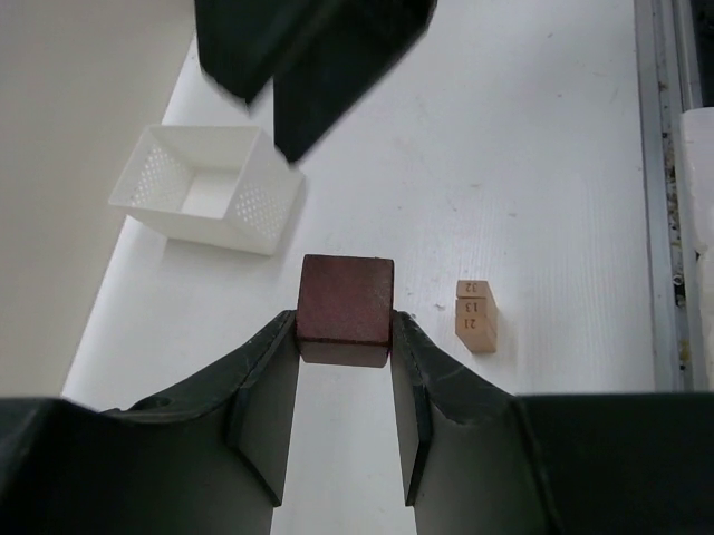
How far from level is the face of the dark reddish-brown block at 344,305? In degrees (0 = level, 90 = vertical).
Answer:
23 degrees
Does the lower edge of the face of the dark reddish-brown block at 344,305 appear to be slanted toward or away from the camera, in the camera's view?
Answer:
Toward the camera
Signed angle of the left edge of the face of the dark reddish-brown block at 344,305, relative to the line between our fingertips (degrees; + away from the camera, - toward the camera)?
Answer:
-1
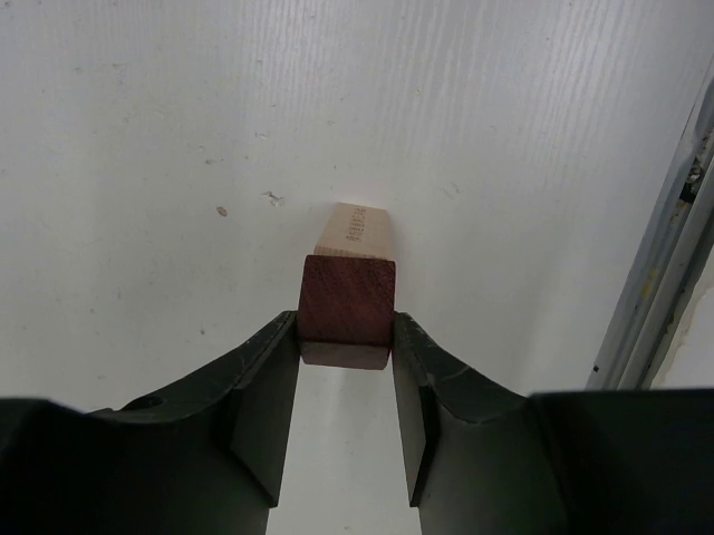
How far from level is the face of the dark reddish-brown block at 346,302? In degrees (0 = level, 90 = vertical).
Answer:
33 degrees
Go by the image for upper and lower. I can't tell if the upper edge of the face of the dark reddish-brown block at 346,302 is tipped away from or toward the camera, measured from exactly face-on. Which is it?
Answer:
Away from the camera
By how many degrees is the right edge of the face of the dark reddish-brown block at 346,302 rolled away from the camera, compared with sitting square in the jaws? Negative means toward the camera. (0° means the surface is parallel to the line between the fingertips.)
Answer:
2
